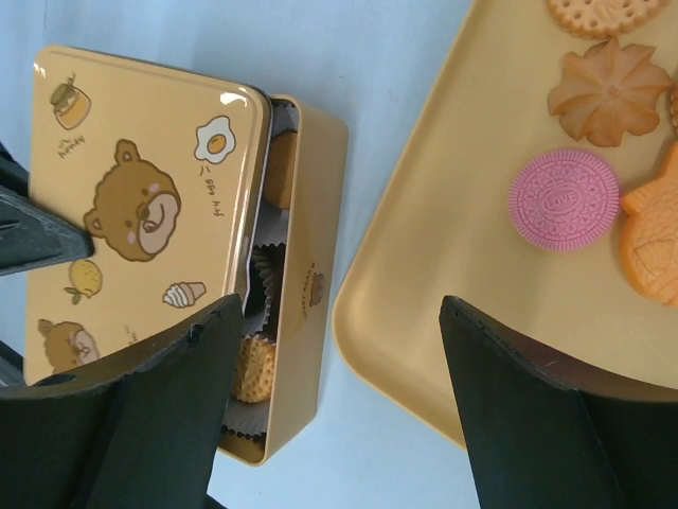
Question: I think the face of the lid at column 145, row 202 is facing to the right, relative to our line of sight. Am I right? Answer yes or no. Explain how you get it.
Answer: Normal (right, down, forward): (-0.34, 0.15, -0.93)
Result: No.

